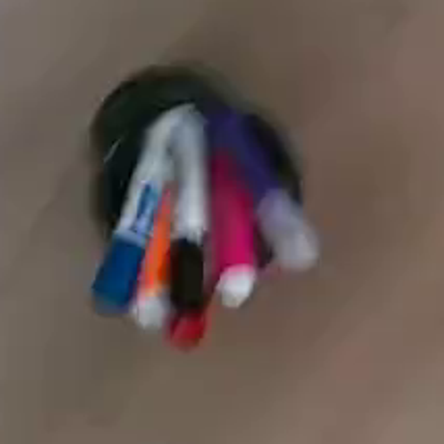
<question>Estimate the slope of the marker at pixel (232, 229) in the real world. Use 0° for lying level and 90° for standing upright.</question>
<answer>67 degrees.</answer>
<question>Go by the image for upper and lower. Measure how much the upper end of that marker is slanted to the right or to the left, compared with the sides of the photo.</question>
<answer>6 degrees left.</answer>
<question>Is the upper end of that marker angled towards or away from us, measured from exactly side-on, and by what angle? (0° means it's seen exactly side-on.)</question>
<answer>48 degrees away.</answer>
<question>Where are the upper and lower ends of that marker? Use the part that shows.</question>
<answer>(224, 153) and (240, 305)</answer>
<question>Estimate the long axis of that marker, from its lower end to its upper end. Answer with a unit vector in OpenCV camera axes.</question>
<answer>(-0.06, -0.66, 0.75)</answer>
